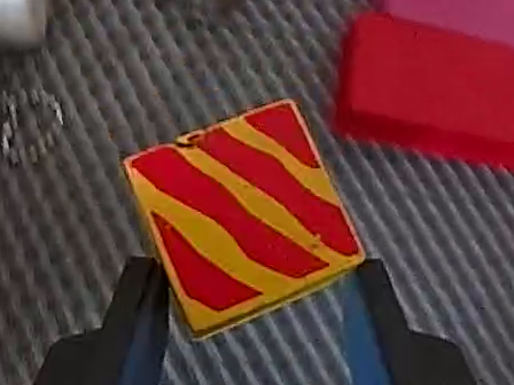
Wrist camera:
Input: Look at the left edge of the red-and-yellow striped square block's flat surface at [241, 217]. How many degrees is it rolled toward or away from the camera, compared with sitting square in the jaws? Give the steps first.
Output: Normal (right, down, forward): x=0.09, y=-0.37, z=-0.92
Line between the fingertips: x=1.00, y=0.00, z=0.02
Result: 4 degrees toward
